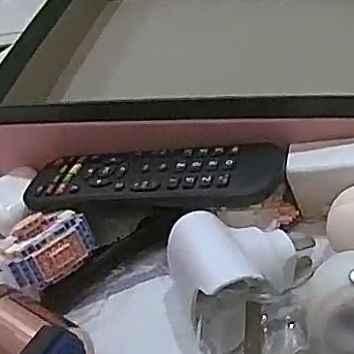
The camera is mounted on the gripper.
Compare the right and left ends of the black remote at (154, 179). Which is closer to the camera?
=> Right.
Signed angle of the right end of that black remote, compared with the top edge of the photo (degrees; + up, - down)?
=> 2
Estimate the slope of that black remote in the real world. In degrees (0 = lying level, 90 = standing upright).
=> 5 degrees.
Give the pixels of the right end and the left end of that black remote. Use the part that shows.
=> (287, 173) and (22, 184)
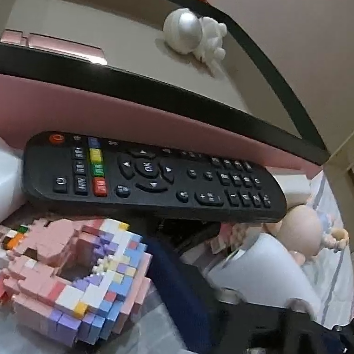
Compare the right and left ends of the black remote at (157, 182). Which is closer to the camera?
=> Left.
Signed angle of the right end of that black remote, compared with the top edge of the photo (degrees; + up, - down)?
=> -8
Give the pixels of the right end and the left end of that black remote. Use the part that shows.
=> (288, 199) and (22, 163)
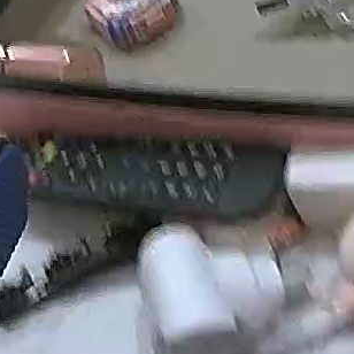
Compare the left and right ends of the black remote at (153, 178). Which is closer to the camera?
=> Right.
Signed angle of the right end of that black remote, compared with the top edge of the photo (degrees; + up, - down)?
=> -5
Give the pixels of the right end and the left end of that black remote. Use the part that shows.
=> (285, 188) and (21, 163)
